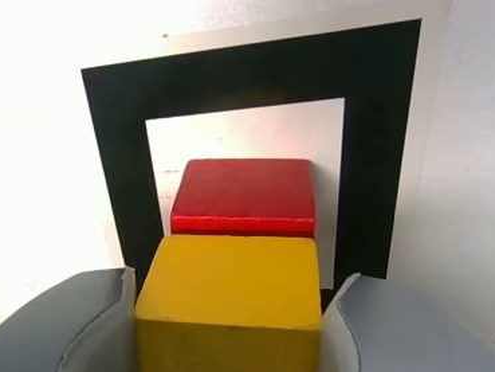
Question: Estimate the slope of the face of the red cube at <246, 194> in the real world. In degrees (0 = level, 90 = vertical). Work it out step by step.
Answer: Normal (right, down, forward): (0.03, -0.91, -0.42)
Up: (-0.03, 0.43, -0.90)
Result: 90 deg

